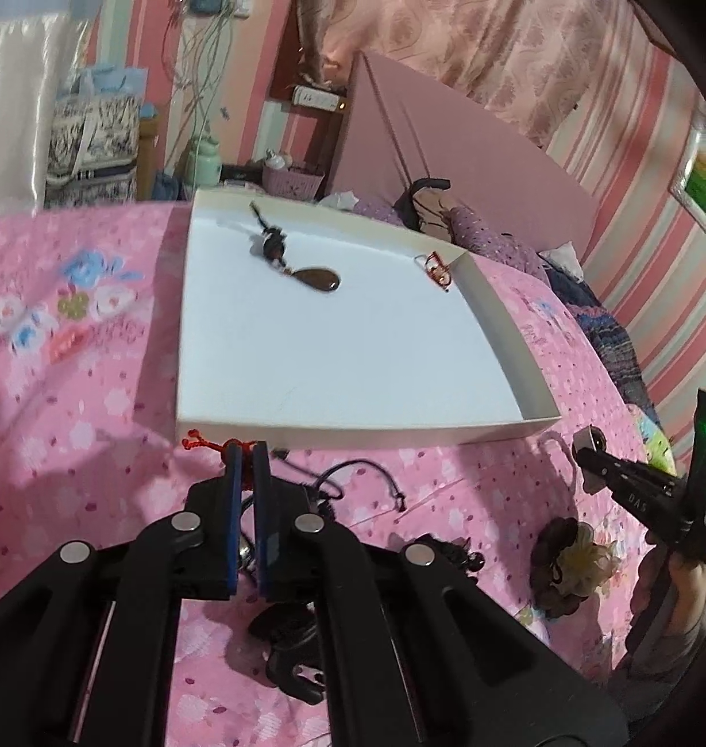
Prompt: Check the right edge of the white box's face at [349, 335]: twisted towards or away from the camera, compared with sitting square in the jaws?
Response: Away from the camera.

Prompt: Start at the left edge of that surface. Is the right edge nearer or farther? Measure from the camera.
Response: Farther.

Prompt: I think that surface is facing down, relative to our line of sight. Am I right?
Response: No.

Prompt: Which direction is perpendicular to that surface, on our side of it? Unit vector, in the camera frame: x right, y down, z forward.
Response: (0.42, -0.56, -0.71)

